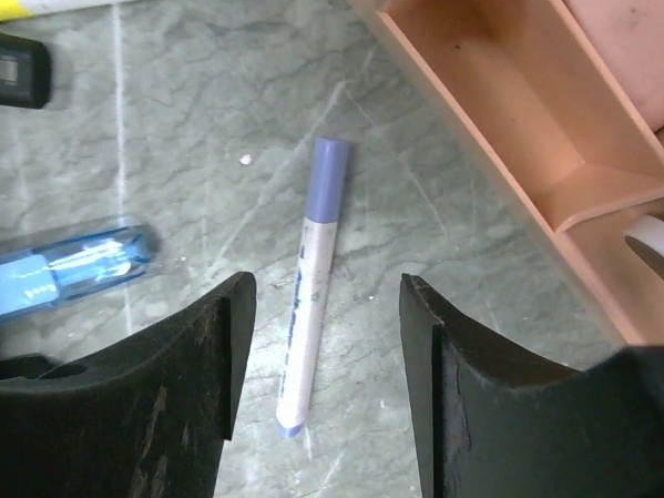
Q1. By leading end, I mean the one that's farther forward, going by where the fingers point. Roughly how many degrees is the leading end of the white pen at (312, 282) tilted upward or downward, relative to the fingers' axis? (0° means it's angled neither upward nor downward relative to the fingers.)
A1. 54° upward

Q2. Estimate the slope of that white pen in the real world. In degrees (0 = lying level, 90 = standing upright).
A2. 1°

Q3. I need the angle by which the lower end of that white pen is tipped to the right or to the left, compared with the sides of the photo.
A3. 9° to the left

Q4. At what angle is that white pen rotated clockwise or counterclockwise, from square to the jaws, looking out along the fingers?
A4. 11° clockwise

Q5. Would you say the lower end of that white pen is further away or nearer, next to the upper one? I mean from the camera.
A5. further away

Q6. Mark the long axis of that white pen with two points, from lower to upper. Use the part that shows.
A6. (288, 436) and (333, 138)

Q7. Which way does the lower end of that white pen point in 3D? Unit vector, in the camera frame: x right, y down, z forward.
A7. [-0.15, 0.95, 0.29]

